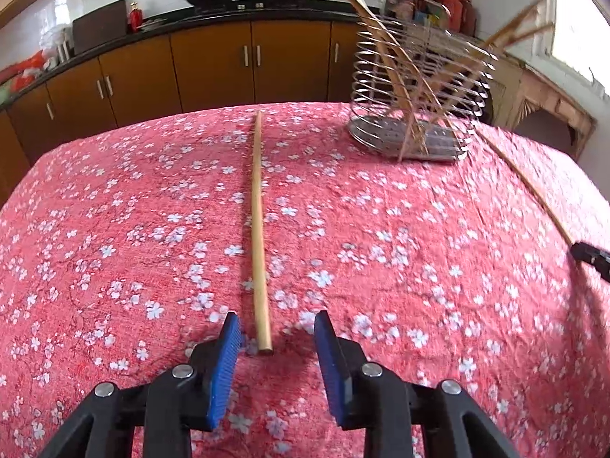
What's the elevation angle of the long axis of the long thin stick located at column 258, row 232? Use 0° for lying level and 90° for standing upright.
0 deg

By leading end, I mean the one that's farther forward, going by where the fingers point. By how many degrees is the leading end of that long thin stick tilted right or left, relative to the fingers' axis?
left by 5 deg

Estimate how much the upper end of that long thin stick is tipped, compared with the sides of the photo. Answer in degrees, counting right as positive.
-1

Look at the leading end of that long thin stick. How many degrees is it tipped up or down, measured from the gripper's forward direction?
up by 36 deg

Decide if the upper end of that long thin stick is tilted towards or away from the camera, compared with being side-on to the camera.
away

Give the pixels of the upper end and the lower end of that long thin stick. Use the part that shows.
column 256, row 110 and column 262, row 354

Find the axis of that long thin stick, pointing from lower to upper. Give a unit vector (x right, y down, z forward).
x=-0.13, y=-0.72, z=0.68

